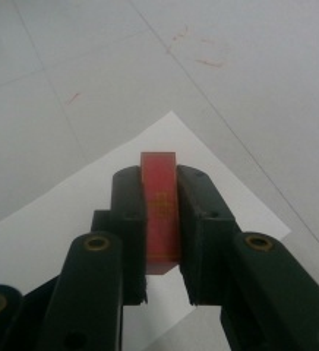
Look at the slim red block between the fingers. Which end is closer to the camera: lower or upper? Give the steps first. Ends: lower (163, 274); upper (159, 152)
Axis, upper to lower (right, down, forward): x=0.04, y=0.89, z=-0.46
Result: the lower end
